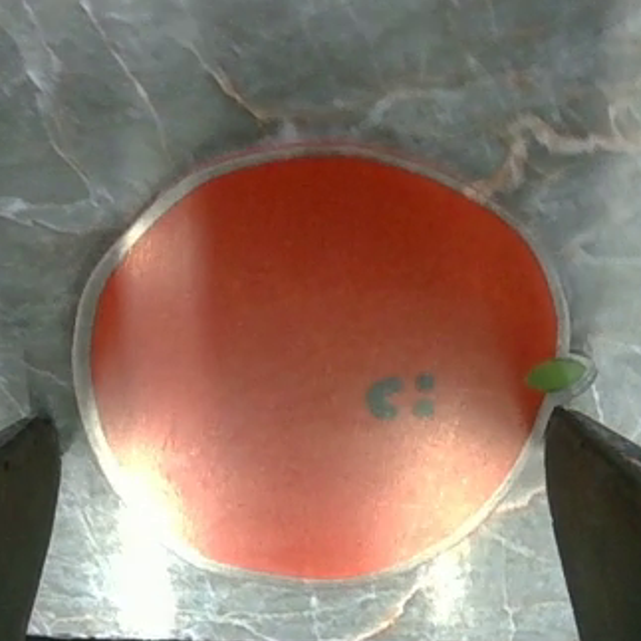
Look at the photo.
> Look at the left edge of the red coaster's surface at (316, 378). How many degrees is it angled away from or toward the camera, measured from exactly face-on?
toward the camera by 1 degree
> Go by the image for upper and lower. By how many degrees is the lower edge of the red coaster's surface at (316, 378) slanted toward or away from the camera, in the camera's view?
away from the camera by 33 degrees
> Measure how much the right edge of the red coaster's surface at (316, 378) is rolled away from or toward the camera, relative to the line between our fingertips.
0 degrees
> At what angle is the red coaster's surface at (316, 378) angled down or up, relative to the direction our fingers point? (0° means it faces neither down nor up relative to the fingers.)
up by 21 degrees
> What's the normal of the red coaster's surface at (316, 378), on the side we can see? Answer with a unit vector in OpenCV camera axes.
x=0.02, y=0.48, z=-0.87
